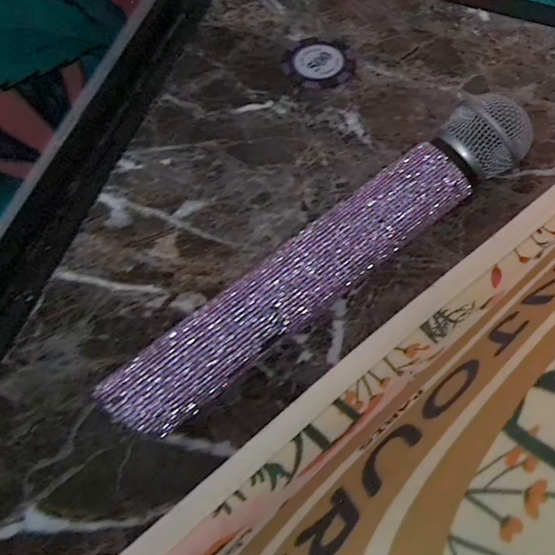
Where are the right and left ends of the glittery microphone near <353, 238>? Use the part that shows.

<520, 107> and <120, 422>

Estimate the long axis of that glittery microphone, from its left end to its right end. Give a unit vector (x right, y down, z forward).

x=0.72, y=-0.69, z=-0.03

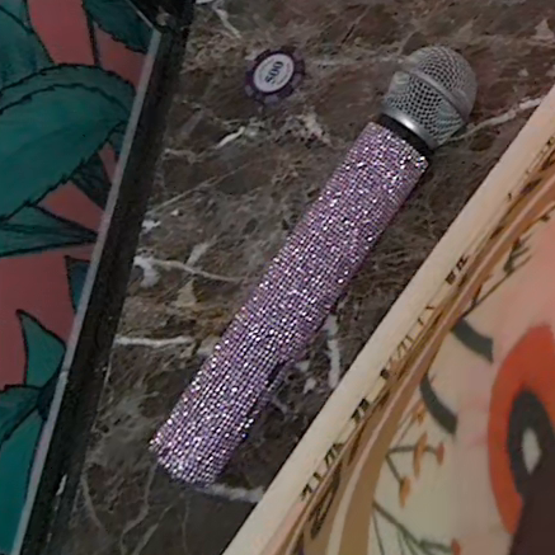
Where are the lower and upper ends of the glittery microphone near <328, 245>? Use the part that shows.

<170, 472> and <460, 56>

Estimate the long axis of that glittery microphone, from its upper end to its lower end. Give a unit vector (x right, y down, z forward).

x=-0.58, y=0.81, z=0.03

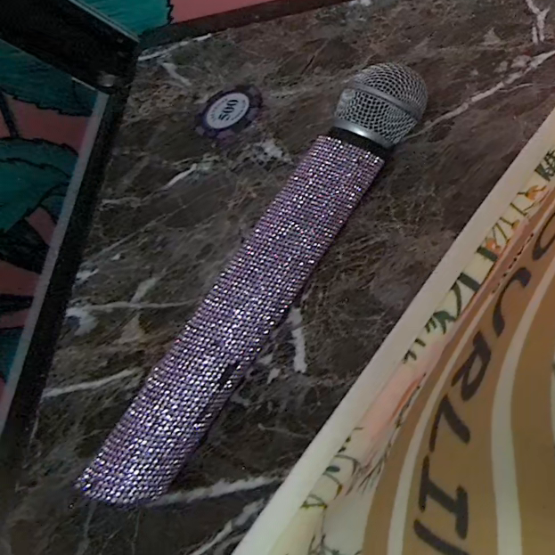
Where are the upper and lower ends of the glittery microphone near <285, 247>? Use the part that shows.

<407, 68> and <110, 503>

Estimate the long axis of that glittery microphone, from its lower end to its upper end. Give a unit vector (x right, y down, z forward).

x=0.44, y=-0.90, z=-0.05

